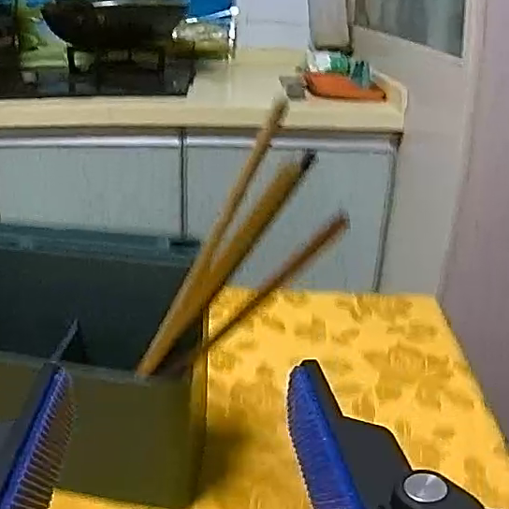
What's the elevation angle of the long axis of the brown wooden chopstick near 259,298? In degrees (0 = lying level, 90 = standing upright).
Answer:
53°
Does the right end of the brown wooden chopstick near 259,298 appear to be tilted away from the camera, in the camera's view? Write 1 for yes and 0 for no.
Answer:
0
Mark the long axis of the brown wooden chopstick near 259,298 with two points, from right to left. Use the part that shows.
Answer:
347,215 and 168,378
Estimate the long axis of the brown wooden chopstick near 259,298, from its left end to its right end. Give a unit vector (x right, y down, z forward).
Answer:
(0.58, -0.58, -0.57)
